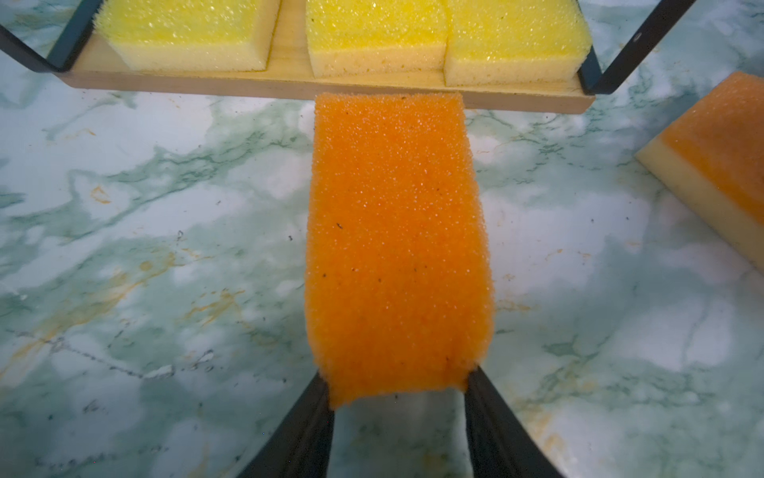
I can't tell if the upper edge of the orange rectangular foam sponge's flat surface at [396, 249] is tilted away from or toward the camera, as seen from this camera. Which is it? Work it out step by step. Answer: Normal (right, down, forward): [0.00, -0.32, -0.95]
Result: Away.
